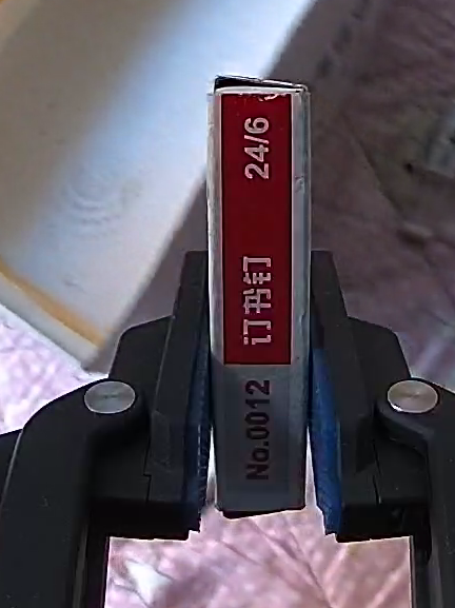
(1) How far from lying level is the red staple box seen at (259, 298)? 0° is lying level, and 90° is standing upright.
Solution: 26 deg.
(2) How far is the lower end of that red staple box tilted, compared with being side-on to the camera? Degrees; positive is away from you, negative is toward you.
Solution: 19
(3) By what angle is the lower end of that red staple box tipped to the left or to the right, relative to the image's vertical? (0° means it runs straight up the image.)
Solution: 0 deg.
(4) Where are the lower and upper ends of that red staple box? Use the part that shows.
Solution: (257, 518) and (260, 76)
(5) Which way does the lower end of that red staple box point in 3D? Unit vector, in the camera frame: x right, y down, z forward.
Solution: [0.00, 0.96, 0.29]
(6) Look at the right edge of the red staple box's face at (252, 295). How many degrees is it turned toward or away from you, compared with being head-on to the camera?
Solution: Away from me by 5 deg.
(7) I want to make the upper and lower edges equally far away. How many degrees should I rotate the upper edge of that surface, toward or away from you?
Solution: Turn it away from me by 16 deg.
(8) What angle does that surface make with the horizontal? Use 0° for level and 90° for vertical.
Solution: 29 deg.
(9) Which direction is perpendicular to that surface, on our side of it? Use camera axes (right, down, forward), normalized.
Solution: [0.04, 0.29, -0.95]
